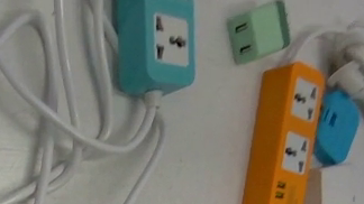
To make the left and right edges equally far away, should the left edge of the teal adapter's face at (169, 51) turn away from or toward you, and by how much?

Turn it 45 degrees away from me.

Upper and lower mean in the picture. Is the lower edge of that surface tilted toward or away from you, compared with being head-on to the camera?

Toward.

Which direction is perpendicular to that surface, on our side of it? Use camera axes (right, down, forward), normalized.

x=0.70, y=-0.20, z=-0.69

